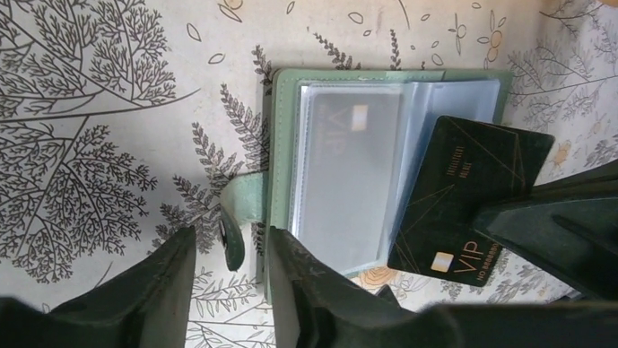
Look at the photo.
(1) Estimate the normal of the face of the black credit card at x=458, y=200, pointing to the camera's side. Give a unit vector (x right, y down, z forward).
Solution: x=-0.03, y=0.26, z=-0.96
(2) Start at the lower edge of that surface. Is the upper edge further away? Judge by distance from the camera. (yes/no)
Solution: No
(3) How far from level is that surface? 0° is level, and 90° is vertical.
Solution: 39 degrees
